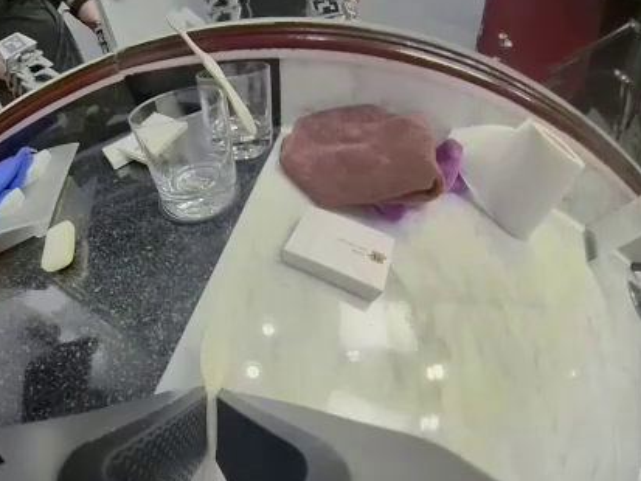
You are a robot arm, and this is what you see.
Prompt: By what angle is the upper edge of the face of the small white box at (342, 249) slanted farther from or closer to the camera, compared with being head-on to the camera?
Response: farther from the camera by 38°

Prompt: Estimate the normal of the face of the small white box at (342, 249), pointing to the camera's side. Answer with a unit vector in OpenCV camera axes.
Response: (0.17, -0.63, -0.76)

